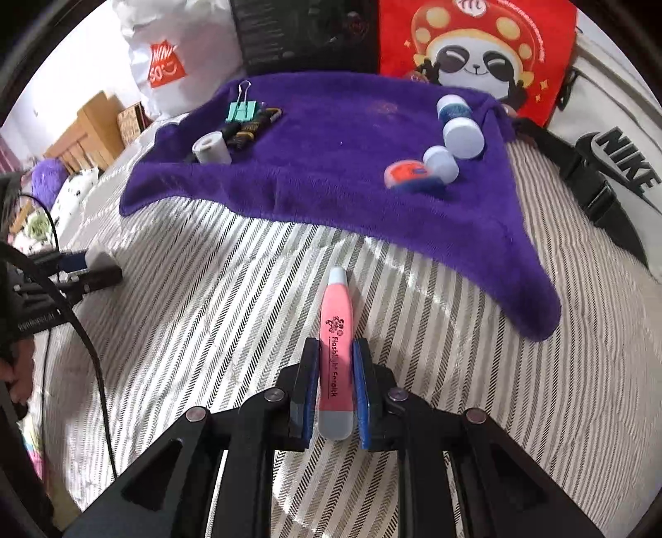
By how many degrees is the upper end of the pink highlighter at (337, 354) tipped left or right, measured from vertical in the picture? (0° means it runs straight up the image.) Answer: 0 degrees.
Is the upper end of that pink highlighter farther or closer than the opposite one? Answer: Farther.
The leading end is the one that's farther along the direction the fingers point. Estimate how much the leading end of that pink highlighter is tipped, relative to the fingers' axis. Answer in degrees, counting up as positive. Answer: 45
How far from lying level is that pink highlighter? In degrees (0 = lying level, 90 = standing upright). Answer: 3 degrees.
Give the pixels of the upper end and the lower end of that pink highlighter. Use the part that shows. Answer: (336, 267) and (337, 440)
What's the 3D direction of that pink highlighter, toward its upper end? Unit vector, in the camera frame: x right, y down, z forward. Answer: [0.01, -0.84, 0.54]
